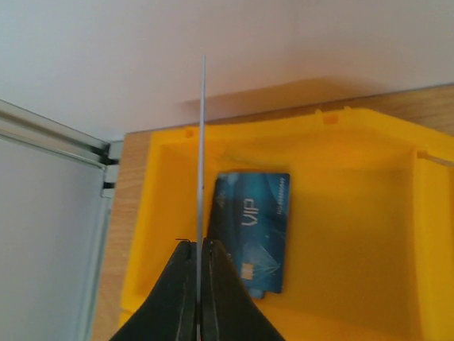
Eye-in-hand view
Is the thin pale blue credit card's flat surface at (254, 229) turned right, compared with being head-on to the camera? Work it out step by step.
Normal (right, down, forward): [-0.46, -0.24, -0.85]
Result: no

